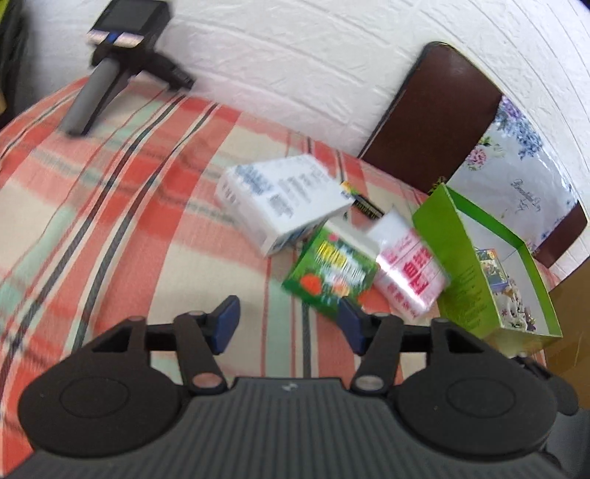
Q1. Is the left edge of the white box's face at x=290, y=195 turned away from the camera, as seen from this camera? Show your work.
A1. Normal (right, down, forward): (0.44, -0.57, -0.69)
Result: no

